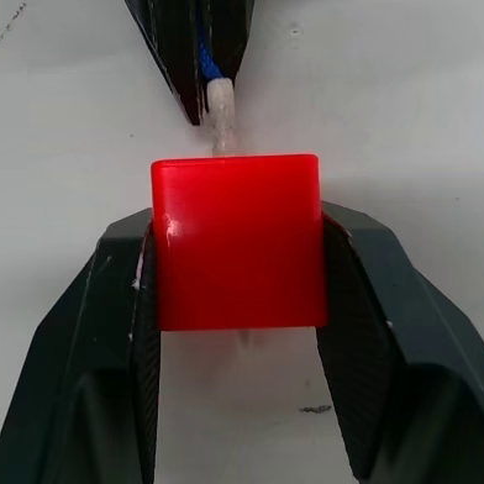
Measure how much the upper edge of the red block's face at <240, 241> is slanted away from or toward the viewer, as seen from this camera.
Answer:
1° toward
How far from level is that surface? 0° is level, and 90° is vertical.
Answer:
7°
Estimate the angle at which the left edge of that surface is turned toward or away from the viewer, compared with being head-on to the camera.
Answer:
1° toward
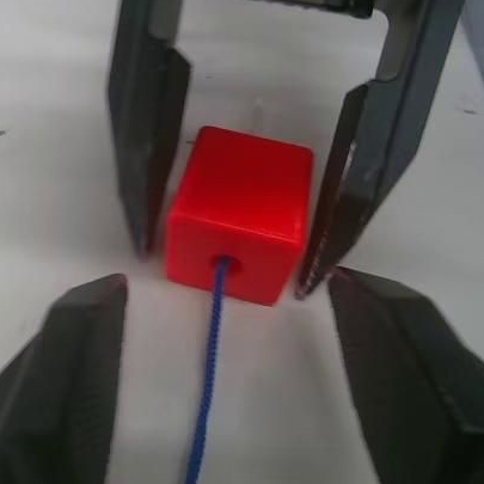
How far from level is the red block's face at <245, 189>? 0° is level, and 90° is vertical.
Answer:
3°
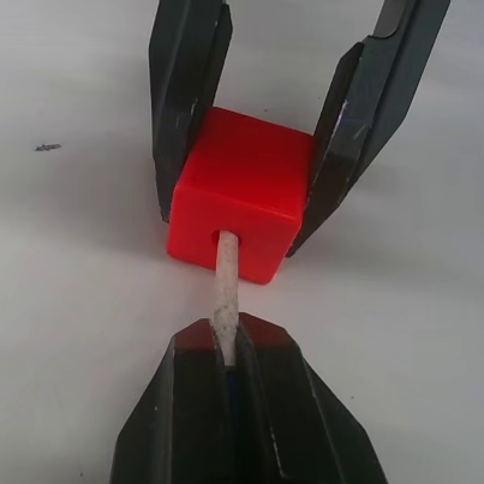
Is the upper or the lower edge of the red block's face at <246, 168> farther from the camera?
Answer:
upper
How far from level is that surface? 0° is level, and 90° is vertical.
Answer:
2°
